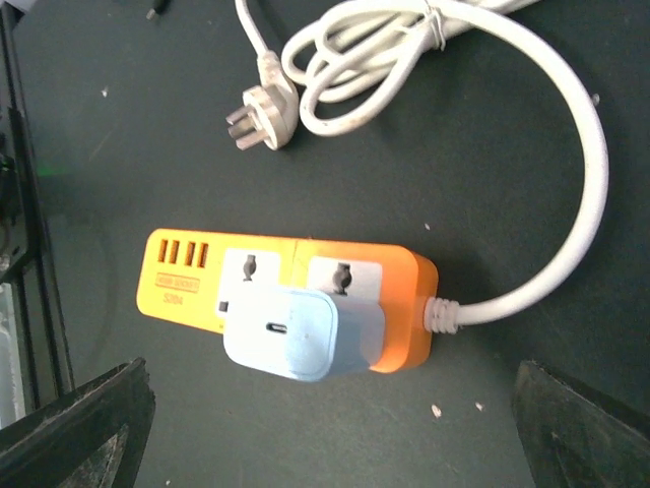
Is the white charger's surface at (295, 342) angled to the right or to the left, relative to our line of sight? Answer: Left.
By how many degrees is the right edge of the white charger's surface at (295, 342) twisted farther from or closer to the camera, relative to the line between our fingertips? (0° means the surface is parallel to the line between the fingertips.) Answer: 26 degrees closer.
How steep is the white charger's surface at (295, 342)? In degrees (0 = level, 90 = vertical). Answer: 1 degree.
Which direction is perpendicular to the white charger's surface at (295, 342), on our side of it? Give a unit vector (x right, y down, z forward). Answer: x=-0.46, y=-0.21, z=-0.86
